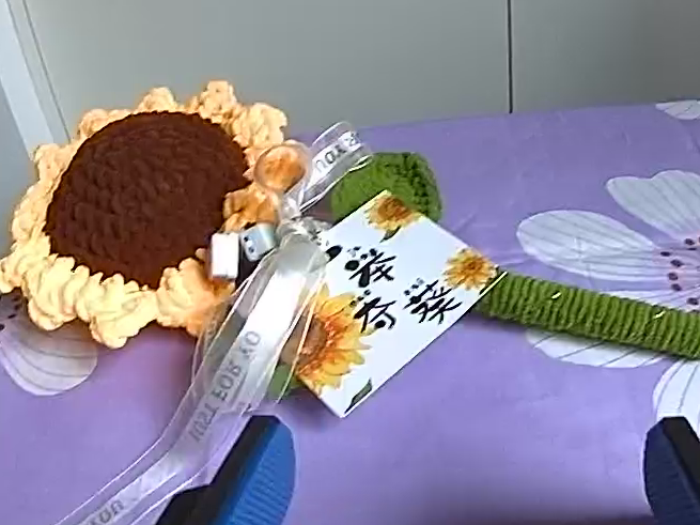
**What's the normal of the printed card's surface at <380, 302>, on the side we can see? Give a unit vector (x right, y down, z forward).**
x=-0.14, y=-0.64, z=-0.76

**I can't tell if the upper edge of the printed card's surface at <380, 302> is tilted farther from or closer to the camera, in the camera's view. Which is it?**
farther

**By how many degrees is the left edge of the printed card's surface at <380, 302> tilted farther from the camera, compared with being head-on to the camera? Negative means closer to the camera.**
8

